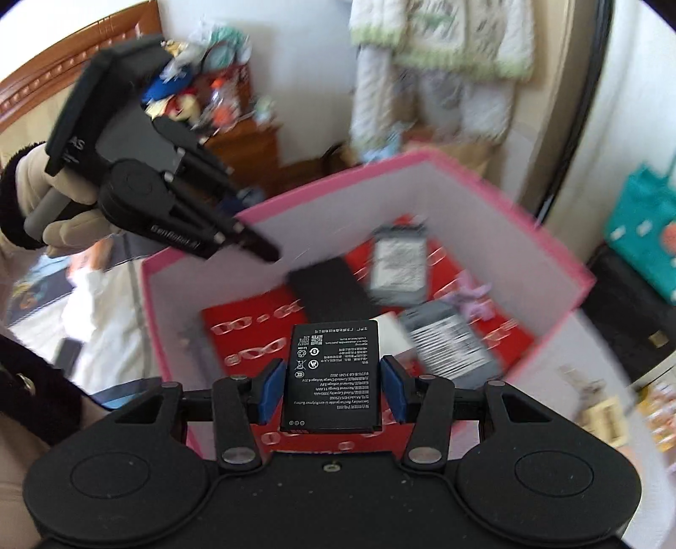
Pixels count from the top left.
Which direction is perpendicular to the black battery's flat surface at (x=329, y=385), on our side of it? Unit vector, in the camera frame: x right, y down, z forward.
(-0.12, -0.66, -0.74)
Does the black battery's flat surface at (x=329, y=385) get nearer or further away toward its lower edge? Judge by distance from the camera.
Nearer
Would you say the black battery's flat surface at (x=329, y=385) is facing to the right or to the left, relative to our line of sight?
Left
